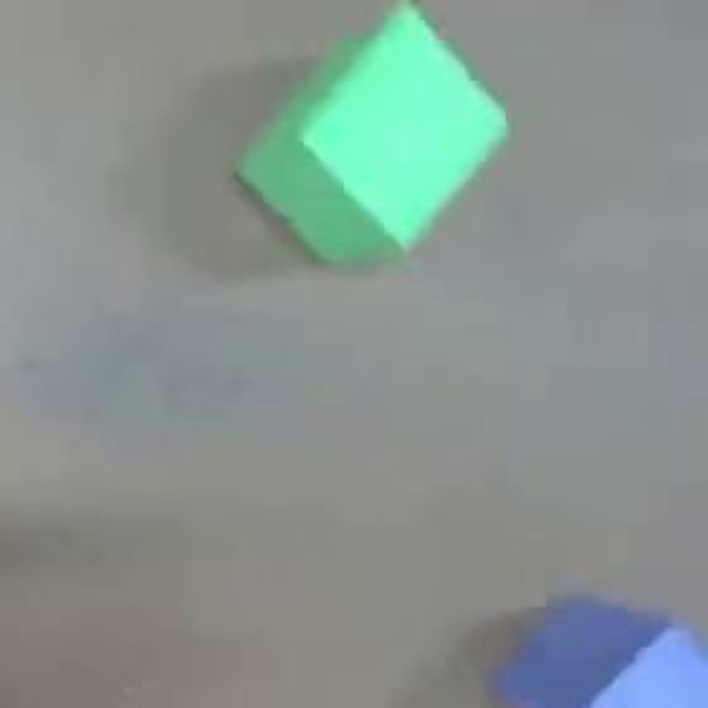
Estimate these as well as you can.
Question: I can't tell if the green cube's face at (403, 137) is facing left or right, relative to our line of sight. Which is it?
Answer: right

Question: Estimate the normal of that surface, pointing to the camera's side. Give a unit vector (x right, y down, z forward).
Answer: [0.50, 0.00, -0.87]

